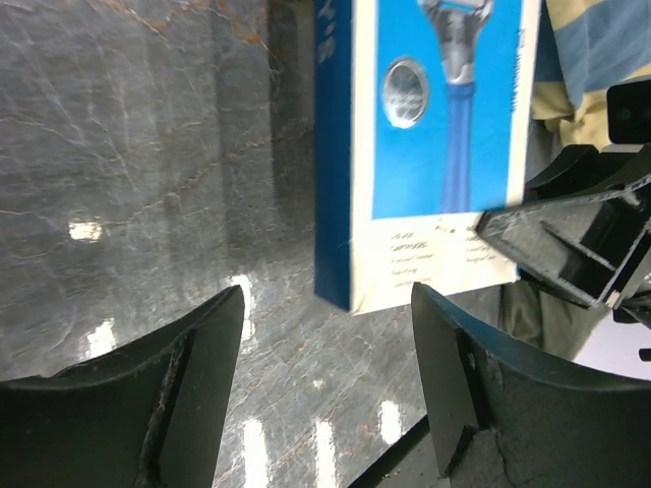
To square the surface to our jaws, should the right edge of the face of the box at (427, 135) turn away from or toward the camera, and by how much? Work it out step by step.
Normal (right, down, forward): x=0.47, y=0.15, z=-0.87
Line between the fingertips: x=1.00, y=-0.01, z=-0.02
Result: turn it 29° toward the camera
